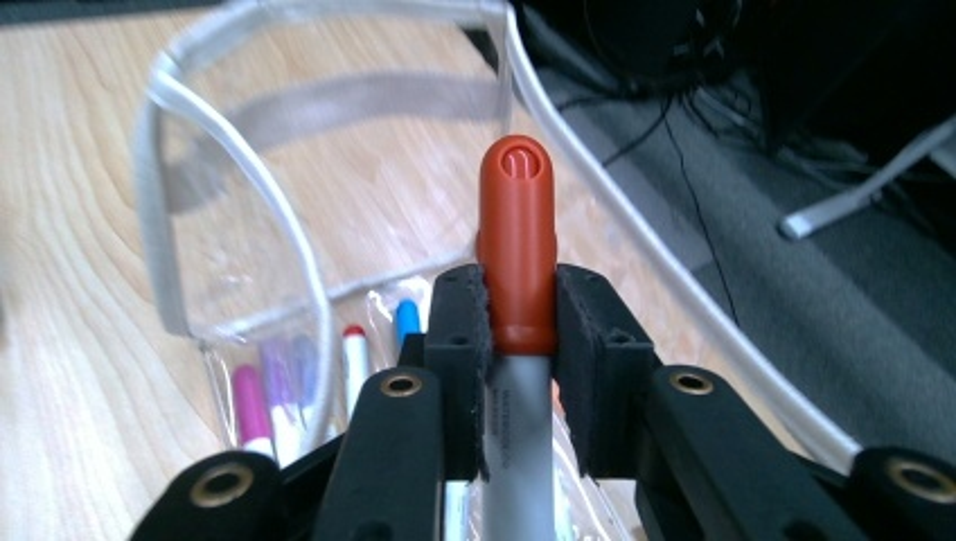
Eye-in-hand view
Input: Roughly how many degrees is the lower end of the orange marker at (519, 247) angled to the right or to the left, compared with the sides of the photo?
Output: To the right by 4°.
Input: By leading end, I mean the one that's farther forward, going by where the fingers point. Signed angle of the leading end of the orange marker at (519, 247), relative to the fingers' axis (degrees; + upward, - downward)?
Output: 58
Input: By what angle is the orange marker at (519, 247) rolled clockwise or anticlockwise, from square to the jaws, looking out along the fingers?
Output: Anticlockwise by 4°.
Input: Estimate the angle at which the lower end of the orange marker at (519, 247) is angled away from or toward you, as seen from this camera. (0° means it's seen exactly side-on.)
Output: Toward me by 18°.
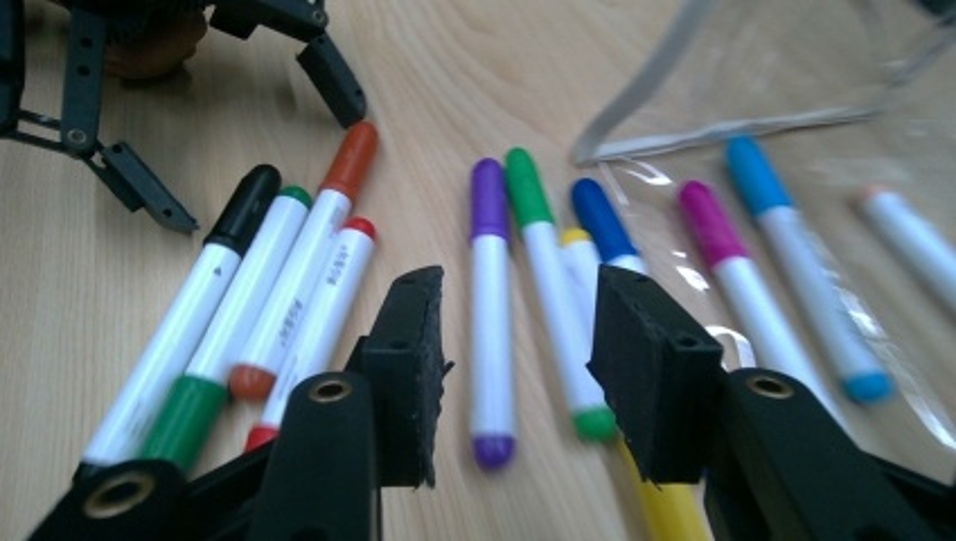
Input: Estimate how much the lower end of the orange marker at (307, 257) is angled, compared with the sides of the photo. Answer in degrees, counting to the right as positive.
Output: -24
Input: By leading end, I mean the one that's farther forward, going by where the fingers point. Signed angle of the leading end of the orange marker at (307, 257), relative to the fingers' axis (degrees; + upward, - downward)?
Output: 40
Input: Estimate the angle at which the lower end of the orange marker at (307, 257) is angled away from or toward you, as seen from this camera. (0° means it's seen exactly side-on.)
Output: Toward me by 30°.
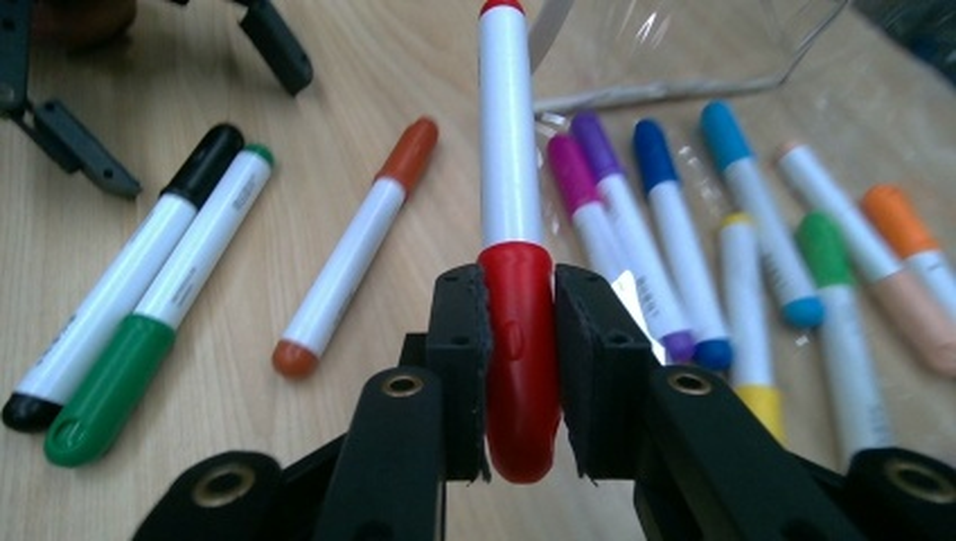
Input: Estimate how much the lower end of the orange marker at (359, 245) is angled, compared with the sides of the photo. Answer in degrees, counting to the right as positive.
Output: -30
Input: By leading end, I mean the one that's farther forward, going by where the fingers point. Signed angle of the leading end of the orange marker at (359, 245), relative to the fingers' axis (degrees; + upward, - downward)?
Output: 38
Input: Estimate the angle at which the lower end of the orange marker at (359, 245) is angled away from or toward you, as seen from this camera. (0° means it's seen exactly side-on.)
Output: Toward me by 33°.
